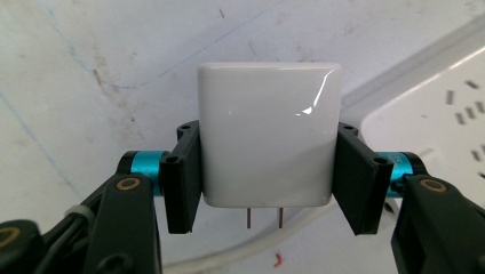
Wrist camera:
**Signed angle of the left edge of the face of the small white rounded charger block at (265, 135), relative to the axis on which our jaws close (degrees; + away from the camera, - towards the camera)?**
1

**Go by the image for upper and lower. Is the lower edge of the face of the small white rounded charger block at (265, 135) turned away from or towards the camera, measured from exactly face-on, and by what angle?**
away from the camera by 13°

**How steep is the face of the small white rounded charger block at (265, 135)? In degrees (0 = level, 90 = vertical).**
8°

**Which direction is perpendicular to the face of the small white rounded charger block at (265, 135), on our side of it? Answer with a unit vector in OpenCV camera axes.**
x=-0.02, y=0.23, z=-0.97

